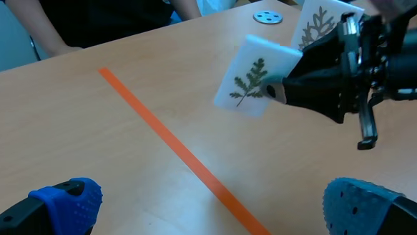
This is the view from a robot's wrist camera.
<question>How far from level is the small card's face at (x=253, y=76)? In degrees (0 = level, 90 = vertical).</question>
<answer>83 degrees</answer>
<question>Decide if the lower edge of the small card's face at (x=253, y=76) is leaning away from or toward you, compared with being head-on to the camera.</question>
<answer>away from me</answer>
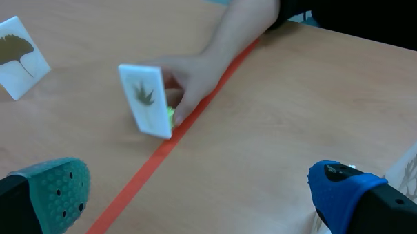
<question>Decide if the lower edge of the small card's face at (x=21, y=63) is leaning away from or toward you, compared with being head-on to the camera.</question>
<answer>away from me</answer>
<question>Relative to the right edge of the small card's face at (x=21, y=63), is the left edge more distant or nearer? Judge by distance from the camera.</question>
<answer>nearer</answer>
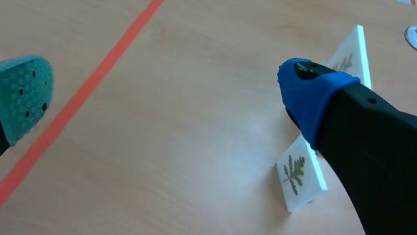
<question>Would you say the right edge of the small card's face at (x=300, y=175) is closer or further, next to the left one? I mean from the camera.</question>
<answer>closer</answer>
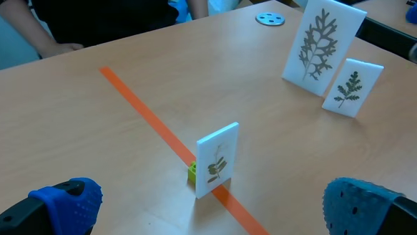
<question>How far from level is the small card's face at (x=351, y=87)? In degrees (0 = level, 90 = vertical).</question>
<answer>89 degrees</answer>
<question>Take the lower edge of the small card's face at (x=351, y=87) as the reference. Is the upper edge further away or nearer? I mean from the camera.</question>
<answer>nearer</answer>
